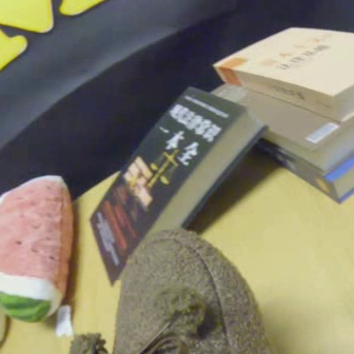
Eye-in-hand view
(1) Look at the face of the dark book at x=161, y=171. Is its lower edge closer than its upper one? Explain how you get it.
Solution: Normal (right, down, forward): [-0.74, -0.42, -0.53]
Result: yes
